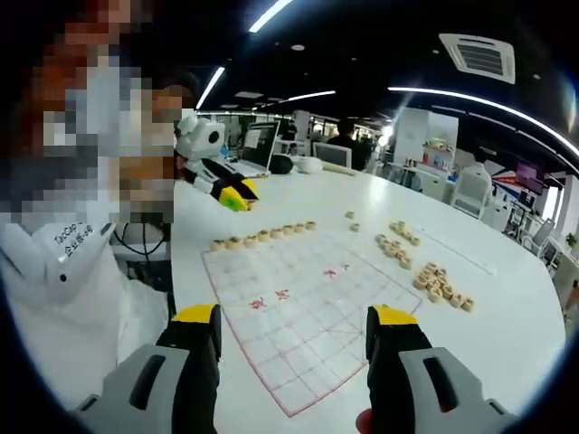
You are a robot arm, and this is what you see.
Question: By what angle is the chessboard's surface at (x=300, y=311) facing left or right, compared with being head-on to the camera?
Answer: 8° right

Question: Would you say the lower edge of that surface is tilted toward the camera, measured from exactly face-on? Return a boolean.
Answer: True

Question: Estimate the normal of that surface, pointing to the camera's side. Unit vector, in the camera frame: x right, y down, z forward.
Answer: x=0.08, y=-0.91, z=-0.41

